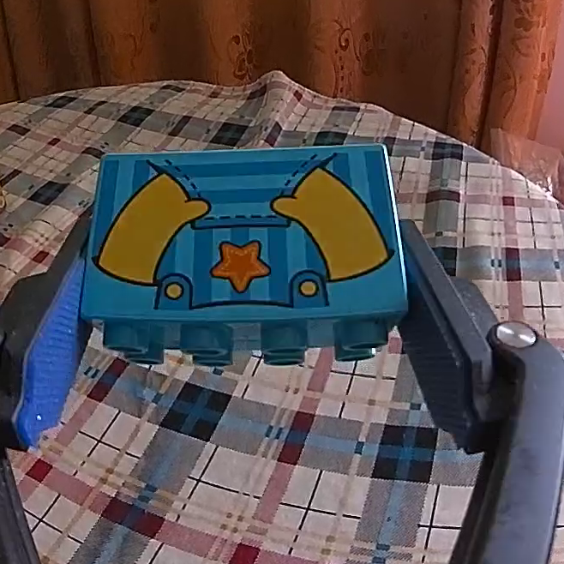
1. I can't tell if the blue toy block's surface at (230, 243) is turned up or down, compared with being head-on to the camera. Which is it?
Up
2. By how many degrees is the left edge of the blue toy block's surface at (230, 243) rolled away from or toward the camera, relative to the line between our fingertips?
4 degrees away from the camera
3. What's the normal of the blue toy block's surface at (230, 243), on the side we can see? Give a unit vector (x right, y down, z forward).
[0.00, -0.30, -0.95]
